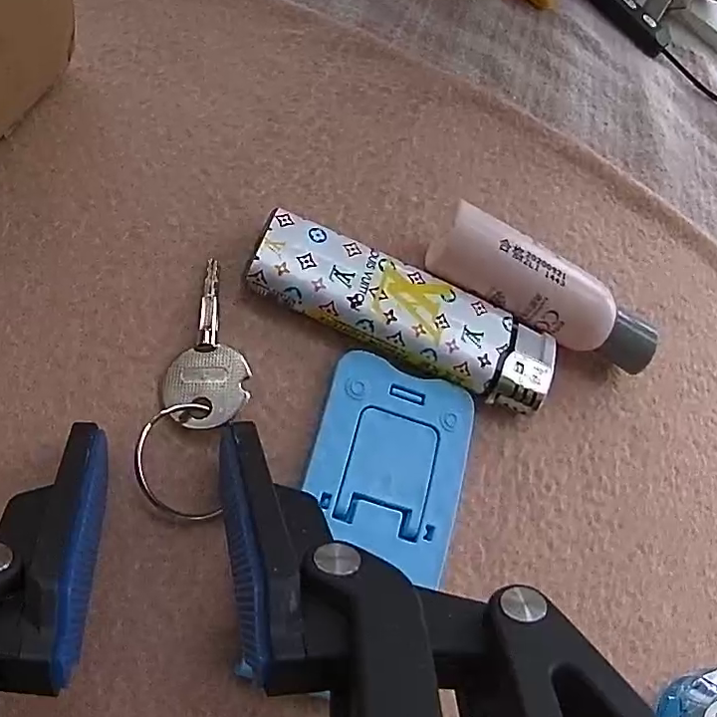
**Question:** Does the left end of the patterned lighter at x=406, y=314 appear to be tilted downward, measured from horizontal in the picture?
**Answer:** No.

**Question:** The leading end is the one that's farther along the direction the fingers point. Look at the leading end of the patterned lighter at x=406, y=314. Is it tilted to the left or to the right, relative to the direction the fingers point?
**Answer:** To the left.

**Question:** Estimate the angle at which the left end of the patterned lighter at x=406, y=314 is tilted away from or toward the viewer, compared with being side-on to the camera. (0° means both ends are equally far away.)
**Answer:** Toward the viewer by 12°.

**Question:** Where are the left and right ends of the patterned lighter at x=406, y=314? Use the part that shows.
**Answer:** x=258, y=244 and x=551, y=387

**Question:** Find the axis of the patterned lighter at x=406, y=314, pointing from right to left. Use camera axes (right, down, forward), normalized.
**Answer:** [-0.89, -0.42, -0.15]

